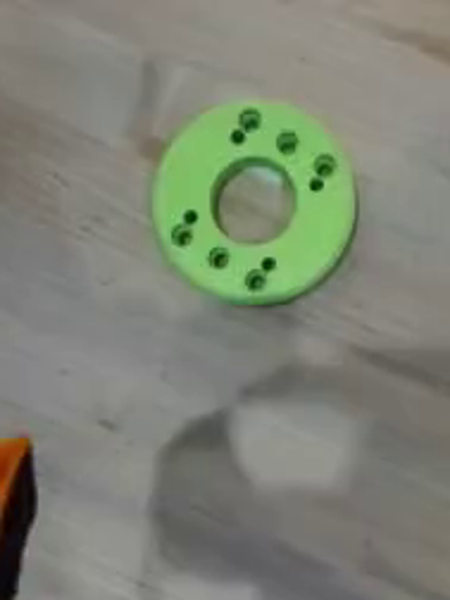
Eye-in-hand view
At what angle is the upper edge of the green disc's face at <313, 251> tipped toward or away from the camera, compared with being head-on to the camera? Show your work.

Normal (right, down, forward): [-0.09, -0.08, -0.99]
Result: 7° away

